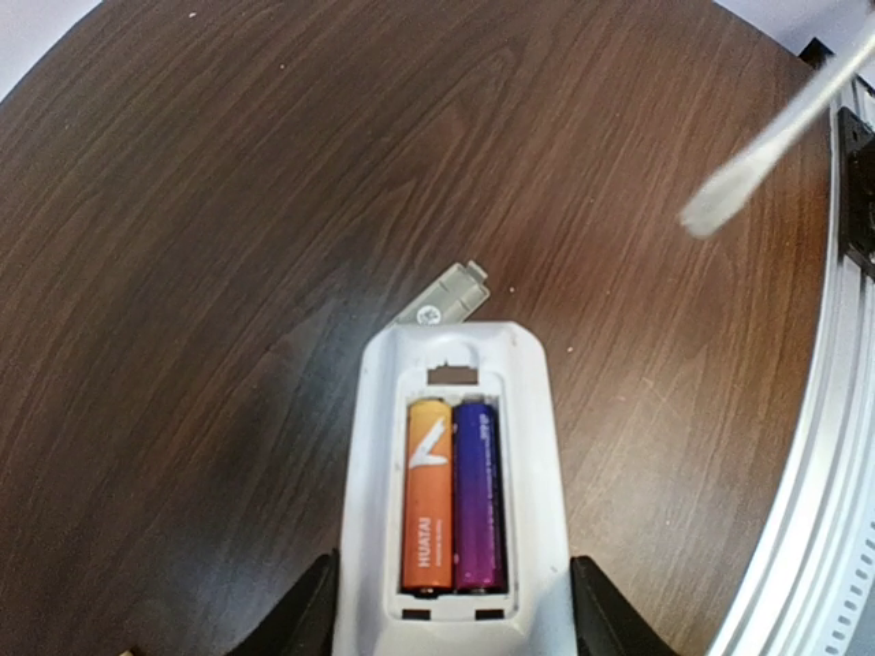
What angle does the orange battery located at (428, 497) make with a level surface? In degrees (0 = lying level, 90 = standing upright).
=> 24°
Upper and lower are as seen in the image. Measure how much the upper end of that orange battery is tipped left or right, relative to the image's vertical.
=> Right by 1°
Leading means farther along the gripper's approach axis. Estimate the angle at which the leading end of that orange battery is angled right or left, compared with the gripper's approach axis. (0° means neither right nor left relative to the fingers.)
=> 0°
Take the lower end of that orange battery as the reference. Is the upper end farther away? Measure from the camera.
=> Yes
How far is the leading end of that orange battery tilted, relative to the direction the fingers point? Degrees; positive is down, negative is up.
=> -27
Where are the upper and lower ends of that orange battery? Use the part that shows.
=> (430, 400) and (426, 593)
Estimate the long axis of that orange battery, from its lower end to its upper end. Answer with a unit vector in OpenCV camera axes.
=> (0.02, -0.76, 0.65)
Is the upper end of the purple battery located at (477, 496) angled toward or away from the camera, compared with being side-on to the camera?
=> Away from the camera
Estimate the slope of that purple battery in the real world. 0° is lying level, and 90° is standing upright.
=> 24°
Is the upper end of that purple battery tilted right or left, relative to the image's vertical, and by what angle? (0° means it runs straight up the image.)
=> Left by 1°
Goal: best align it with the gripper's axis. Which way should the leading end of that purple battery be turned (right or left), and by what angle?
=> 0°
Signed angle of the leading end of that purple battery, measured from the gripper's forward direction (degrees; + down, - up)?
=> -27
